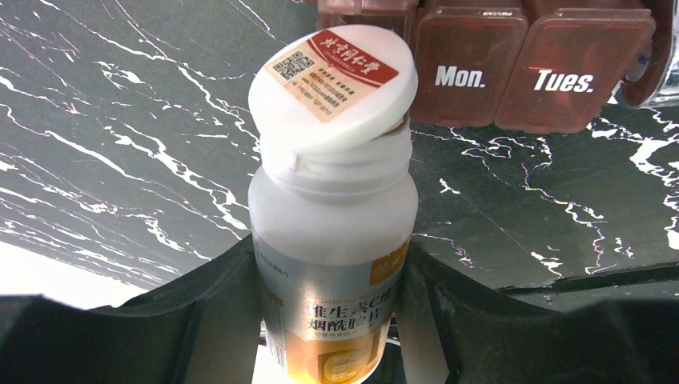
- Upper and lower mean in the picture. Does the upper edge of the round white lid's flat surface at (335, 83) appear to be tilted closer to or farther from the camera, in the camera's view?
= Farther.
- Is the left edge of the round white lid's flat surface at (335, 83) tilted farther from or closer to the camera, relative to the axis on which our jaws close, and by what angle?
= Farther by 13°.
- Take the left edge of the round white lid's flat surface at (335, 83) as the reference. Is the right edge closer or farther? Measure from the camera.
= Closer.
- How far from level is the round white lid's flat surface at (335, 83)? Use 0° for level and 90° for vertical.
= 86°.
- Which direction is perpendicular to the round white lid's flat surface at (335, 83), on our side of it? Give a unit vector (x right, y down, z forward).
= (-0.20, -0.53, -0.83)
